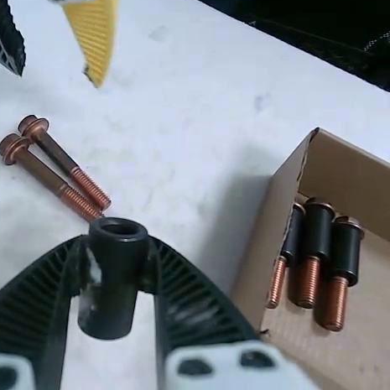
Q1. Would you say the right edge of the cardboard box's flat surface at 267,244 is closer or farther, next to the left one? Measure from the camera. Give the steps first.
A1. Normal (right, down, forward): (-0.87, -0.50, -0.05)
Result: closer

